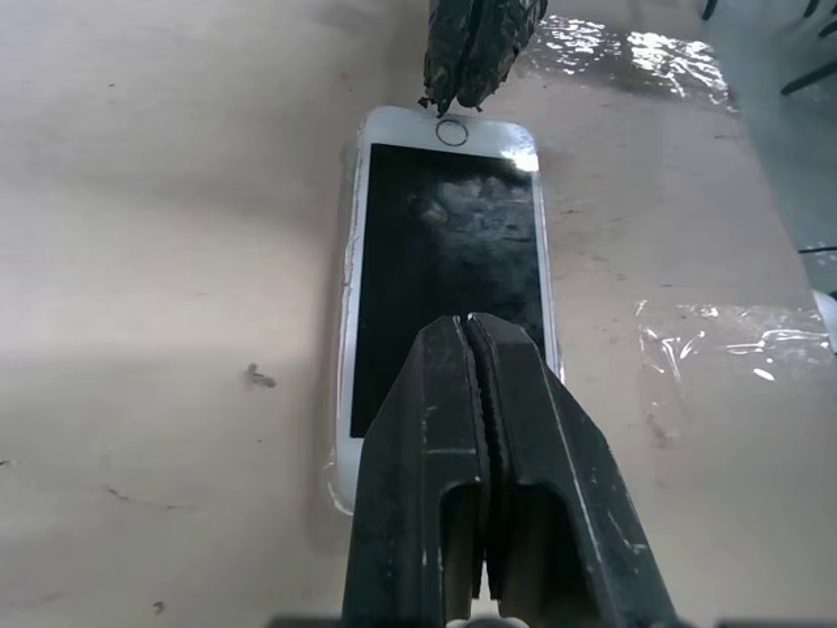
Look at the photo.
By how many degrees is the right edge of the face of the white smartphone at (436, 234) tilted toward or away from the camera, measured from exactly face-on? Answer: Away by 12 degrees
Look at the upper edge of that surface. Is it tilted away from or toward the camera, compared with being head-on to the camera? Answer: Away
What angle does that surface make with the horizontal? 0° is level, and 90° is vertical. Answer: 3 degrees
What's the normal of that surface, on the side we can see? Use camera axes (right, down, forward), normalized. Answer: (0.15, -0.42, -0.90)
